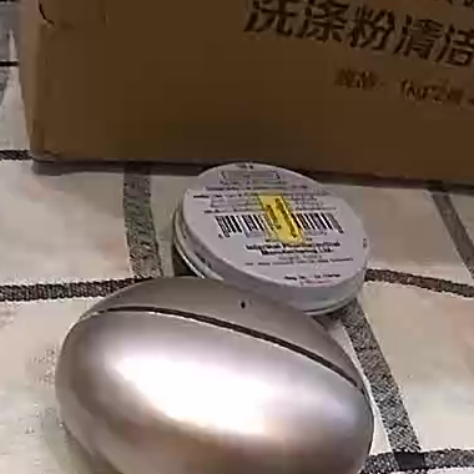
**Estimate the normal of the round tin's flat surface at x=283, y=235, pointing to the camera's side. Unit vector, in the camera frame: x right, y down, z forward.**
[0.23, -0.75, -0.62]

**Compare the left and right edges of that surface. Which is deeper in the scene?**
the right edge

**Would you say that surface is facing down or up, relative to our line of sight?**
up

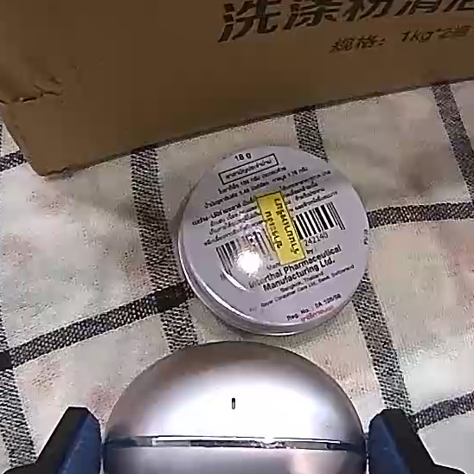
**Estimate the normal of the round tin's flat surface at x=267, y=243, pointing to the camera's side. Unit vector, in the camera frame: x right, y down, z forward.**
[0.08, -0.28, -0.96]

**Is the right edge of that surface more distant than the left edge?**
yes

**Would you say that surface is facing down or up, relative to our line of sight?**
up

